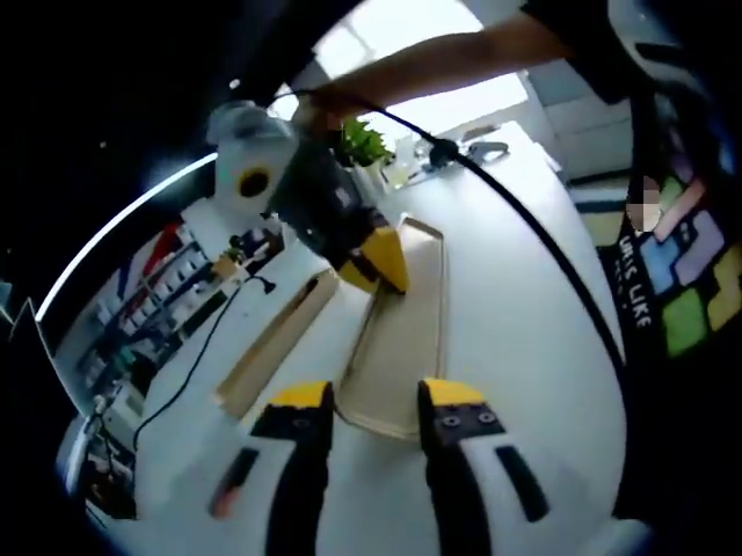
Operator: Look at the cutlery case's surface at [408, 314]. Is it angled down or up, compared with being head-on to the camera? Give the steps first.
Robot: Normal (right, down, forward): (0.09, -0.76, -0.65)
Result: Up
